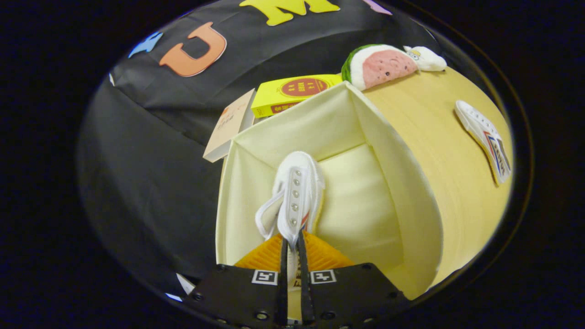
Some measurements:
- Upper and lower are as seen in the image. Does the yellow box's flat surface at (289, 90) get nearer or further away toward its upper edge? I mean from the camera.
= further away
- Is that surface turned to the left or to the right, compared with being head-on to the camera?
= left
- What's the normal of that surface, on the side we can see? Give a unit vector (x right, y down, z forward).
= (-0.17, -0.46, -0.87)
